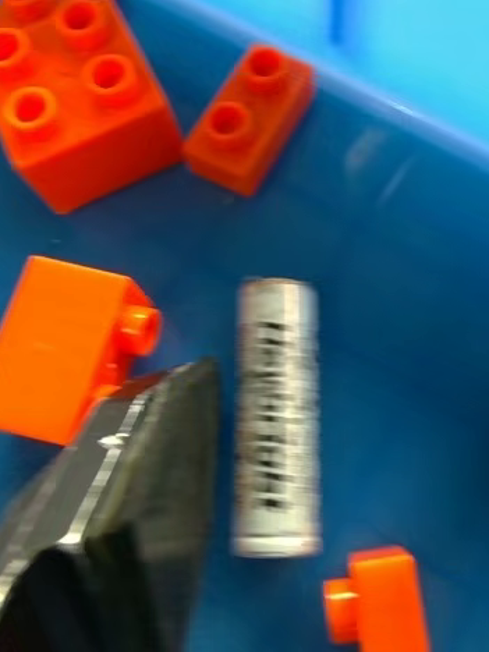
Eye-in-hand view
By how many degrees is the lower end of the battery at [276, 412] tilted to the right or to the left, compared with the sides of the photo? 2 degrees to the left
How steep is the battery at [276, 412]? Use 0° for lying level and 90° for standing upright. 4 degrees
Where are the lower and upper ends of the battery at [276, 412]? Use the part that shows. [271, 556] and [281, 279]
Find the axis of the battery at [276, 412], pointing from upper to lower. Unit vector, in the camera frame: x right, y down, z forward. [-0.05, 0.98, -0.21]
